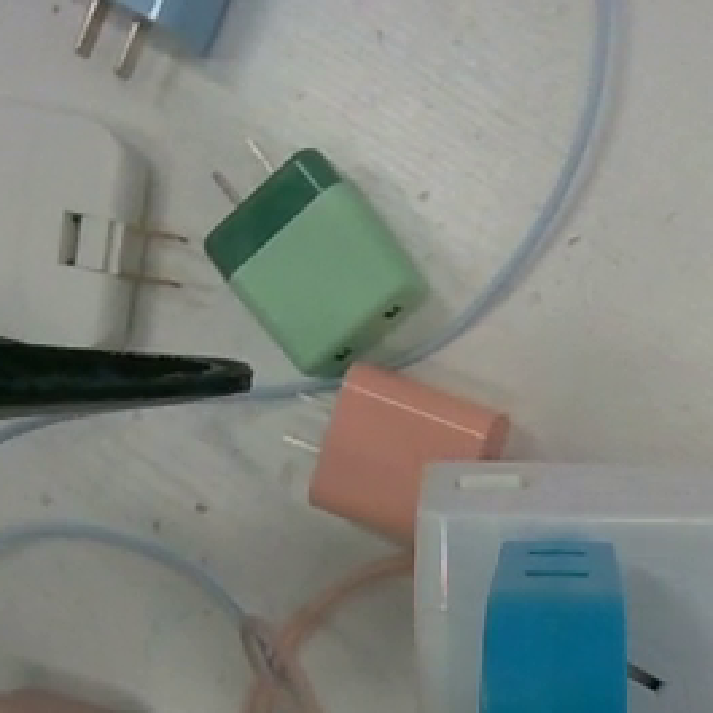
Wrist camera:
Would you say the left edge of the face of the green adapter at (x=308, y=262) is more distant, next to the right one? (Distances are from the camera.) yes
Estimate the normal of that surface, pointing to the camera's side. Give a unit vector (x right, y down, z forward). x=-0.27, y=-0.05, z=-0.96
